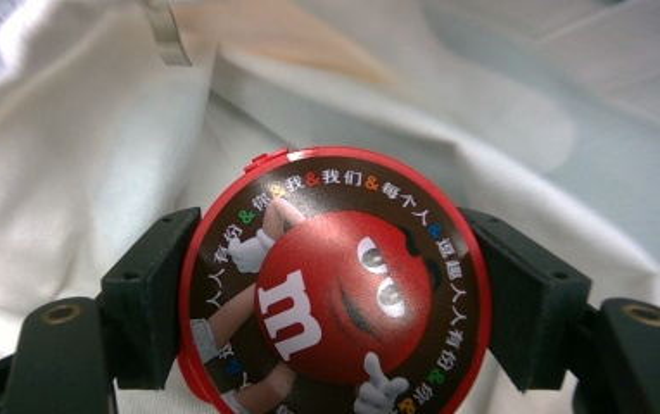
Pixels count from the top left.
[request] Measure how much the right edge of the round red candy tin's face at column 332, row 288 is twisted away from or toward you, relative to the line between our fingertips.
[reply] 1° toward me.
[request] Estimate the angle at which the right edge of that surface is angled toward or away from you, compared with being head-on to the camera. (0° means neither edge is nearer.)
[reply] 5° away from me.
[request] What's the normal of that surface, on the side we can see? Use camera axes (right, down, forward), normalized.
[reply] (0.08, -0.15, -0.99)
